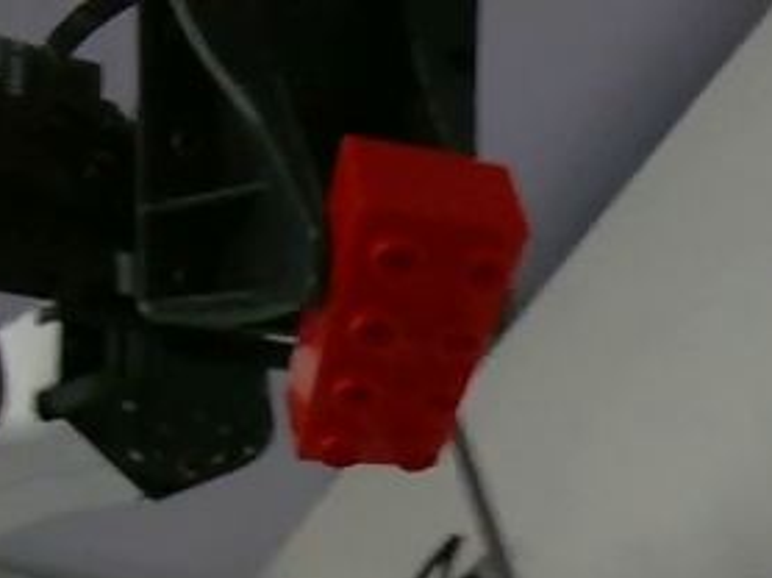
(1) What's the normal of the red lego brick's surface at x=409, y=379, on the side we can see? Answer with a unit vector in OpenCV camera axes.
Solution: [0.03, 0.57, -0.82]
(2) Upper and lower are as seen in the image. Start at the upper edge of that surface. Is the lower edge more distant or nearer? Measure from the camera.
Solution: more distant
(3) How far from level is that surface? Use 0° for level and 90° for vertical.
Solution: 83°
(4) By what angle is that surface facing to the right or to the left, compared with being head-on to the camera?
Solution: 3° to the right
